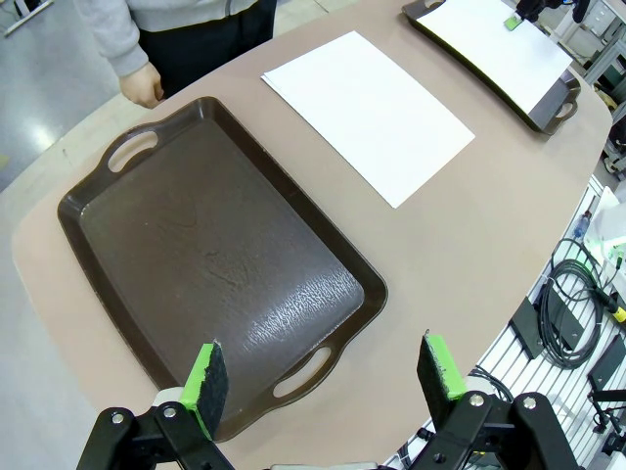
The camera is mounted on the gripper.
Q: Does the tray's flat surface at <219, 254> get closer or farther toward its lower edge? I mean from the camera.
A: closer
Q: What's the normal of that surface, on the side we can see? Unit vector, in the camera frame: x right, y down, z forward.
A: (0.10, -0.31, -0.95)
